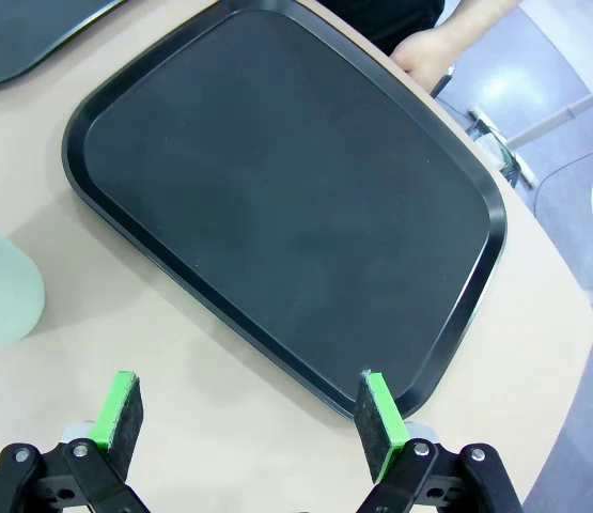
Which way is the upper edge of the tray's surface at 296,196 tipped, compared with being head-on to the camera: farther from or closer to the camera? Farther from the camera
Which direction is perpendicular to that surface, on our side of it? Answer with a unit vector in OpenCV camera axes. x=0.32, y=-0.17, z=-0.93
